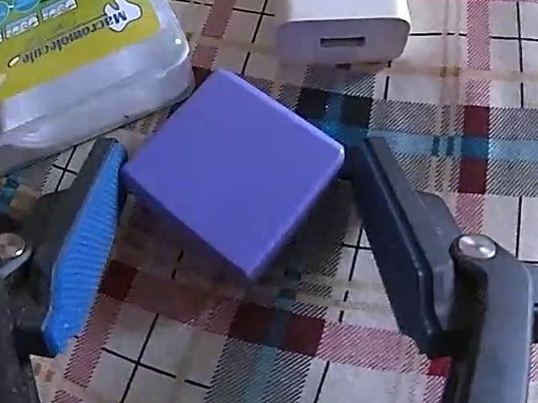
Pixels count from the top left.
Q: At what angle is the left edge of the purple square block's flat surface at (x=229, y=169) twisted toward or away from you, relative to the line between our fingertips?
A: 4 degrees away.
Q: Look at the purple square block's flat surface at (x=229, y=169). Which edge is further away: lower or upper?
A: Upper.
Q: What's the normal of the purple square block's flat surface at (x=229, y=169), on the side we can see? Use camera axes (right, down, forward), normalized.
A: (0.00, -0.27, -0.96)
